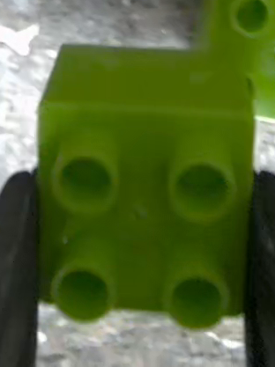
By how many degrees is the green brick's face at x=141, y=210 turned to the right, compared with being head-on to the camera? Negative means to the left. -3
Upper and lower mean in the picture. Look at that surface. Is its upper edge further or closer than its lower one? Closer.
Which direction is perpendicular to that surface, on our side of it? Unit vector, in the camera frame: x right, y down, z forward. [-0.05, 0.47, -0.88]
